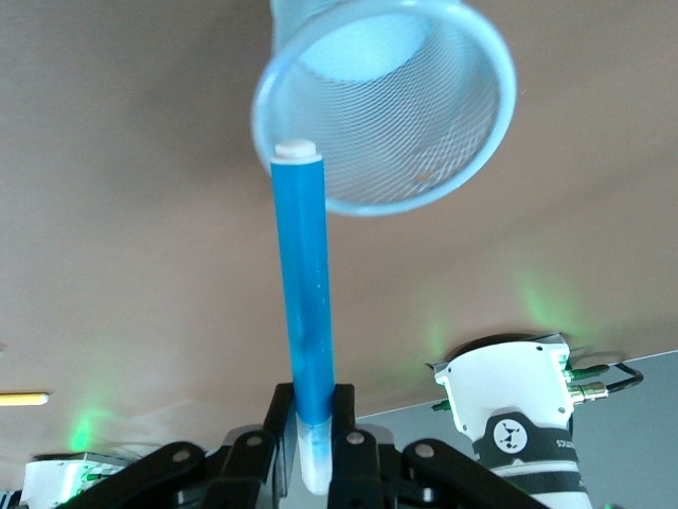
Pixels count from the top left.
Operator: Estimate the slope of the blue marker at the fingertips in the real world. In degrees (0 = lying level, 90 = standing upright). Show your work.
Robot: Ends: upper (296,140); lower (319,494)
Axis, lower to upper (right, down, forward): [-0.02, -0.91, -0.41]
Up: [0.05, 0.81, -0.59]
Result: 30 degrees.
